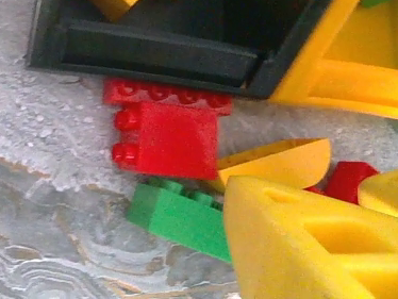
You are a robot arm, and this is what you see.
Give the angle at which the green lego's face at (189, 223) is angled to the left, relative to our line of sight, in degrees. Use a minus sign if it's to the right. -25
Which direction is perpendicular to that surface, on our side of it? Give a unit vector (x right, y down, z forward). (0.45, 0.00, -0.89)
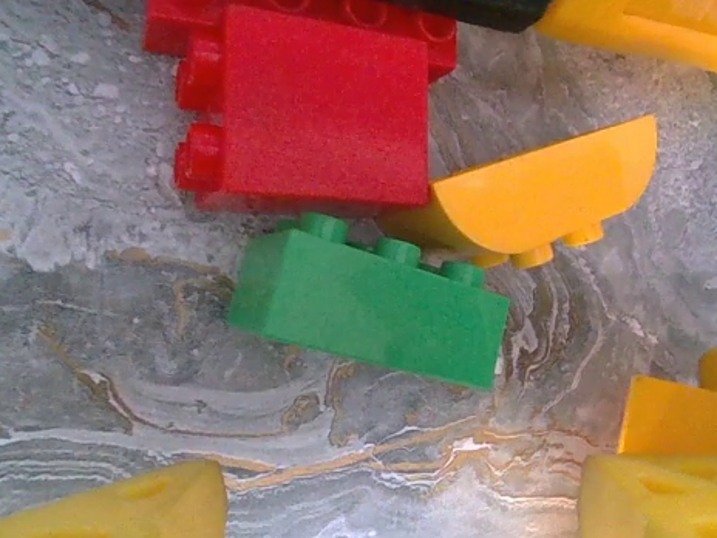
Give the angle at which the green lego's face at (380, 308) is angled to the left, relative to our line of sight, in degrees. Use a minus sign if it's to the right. -25
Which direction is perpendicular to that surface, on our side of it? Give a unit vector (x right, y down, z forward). (0.38, 0.00, -0.92)
